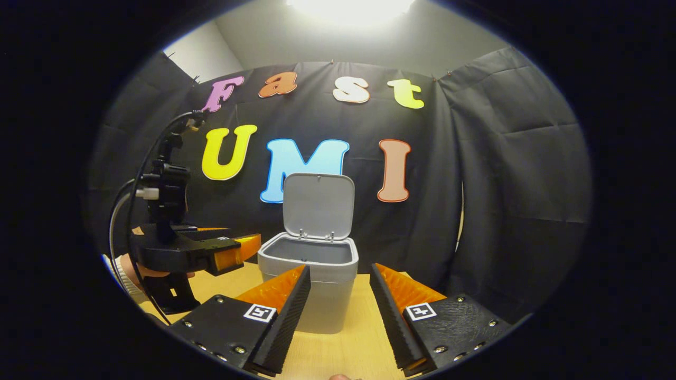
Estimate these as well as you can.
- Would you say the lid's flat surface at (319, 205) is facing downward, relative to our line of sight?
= Yes.
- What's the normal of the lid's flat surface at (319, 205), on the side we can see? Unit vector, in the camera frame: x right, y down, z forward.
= [-0.03, 0.15, -0.99]
